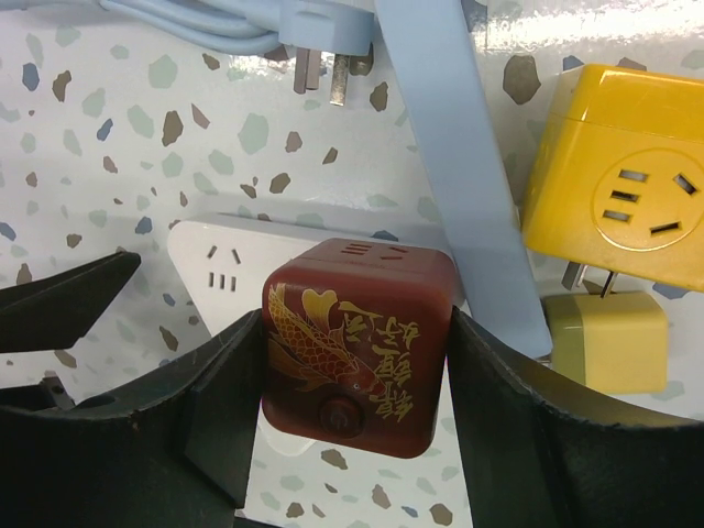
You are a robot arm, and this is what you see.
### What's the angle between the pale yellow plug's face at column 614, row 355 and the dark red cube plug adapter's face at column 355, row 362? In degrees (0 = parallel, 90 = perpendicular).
6 deg

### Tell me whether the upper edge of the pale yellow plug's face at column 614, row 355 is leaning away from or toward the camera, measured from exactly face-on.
toward the camera

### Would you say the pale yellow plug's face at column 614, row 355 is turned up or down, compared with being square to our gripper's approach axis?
up

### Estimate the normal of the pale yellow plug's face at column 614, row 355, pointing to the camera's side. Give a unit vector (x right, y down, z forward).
(-0.31, 0.31, -0.90)

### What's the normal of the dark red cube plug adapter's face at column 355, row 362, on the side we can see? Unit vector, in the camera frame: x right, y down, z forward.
(-0.24, 0.24, -0.94)

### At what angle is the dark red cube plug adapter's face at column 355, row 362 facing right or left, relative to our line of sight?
15 deg left

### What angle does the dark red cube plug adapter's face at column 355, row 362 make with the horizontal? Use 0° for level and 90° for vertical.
8 deg

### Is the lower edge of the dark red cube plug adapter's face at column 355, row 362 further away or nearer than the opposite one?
further away

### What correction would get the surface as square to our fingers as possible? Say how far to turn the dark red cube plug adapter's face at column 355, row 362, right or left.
turn it 15 deg right

